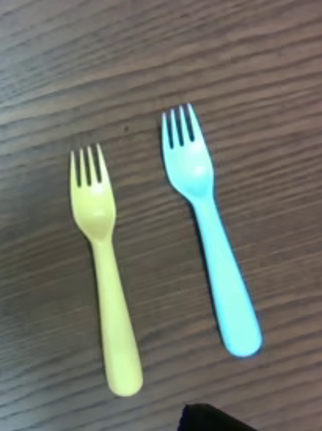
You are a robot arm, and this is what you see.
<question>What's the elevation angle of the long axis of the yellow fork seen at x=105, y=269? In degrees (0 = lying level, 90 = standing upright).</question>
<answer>1°.</answer>
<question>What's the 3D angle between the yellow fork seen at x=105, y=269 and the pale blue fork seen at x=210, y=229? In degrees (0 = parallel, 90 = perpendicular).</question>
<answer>8°.</answer>
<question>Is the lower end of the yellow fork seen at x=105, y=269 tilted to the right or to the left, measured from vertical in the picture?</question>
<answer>Right.</answer>
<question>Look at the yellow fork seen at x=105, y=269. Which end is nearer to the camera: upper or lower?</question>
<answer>The upper end.</answer>
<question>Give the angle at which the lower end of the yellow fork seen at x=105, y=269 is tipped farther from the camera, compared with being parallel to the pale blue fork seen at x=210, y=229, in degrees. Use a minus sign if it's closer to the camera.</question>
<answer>-2</answer>
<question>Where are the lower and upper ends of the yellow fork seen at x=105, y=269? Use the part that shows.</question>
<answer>x=129, y=395 and x=82, y=148</answer>
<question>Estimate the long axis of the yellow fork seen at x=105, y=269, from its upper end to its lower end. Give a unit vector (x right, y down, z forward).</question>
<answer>[0.17, 0.98, 0.13]</answer>
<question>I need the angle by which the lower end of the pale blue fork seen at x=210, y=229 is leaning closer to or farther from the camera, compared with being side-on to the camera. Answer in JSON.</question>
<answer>{"direction": "farther", "degrees": 14}</answer>
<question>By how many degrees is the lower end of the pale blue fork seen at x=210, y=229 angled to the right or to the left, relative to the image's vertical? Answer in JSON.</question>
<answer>{"direction": "right", "degrees": 18}</answer>
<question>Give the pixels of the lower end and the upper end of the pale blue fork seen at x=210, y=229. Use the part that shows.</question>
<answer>x=250, y=355 and x=171, y=109</answer>
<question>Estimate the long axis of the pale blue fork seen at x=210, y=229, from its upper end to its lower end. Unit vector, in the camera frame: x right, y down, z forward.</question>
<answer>[0.30, 0.94, 0.18]</answer>
